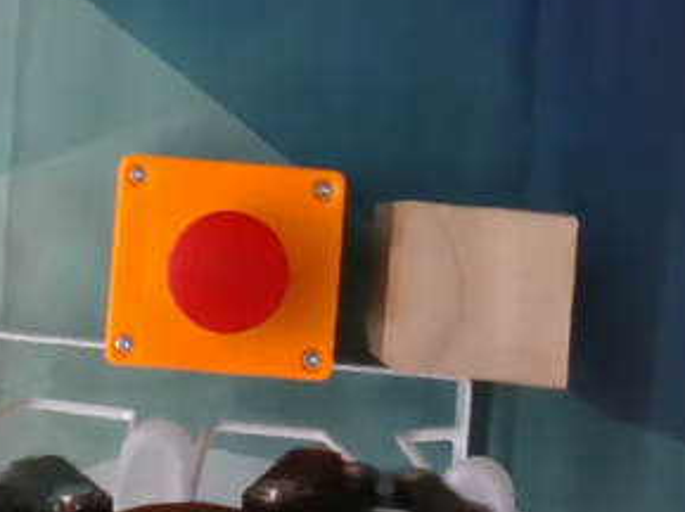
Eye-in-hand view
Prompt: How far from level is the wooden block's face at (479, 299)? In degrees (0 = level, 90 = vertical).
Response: 9°

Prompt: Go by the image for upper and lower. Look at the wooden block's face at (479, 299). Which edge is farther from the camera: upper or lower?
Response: Lower

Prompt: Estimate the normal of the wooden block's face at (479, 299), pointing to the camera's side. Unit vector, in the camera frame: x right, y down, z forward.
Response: x=0.01, y=0.11, z=-0.99

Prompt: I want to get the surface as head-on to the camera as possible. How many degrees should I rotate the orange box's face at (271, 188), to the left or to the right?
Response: Turn it left by 4°

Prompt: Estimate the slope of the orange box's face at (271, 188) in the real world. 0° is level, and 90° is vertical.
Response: 2°

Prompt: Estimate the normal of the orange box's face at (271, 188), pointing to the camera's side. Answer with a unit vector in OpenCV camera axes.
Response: x=0.13, y=0.04, z=-0.99

